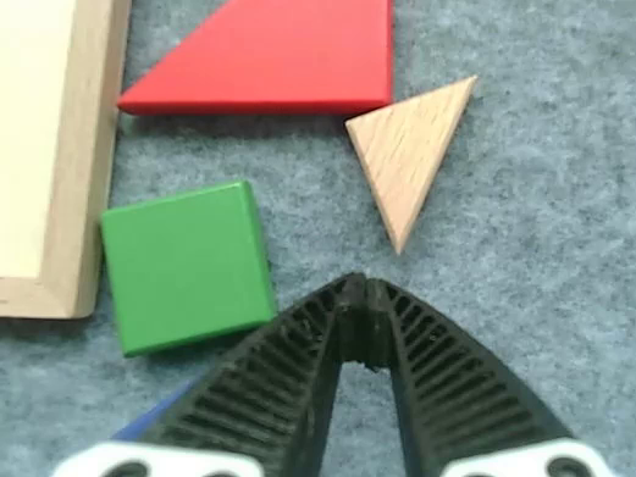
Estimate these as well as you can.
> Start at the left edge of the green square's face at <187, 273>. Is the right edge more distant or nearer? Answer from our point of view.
Nearer.
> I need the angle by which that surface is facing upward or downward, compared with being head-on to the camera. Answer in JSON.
{"direction": "up", "degrees": 1}
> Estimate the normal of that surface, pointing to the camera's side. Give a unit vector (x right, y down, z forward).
x=-0.15, y=-0.07, z=-0.99
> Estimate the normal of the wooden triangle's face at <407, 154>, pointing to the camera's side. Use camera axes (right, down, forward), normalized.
x=-0.15, y=-0.06, z=-0.99
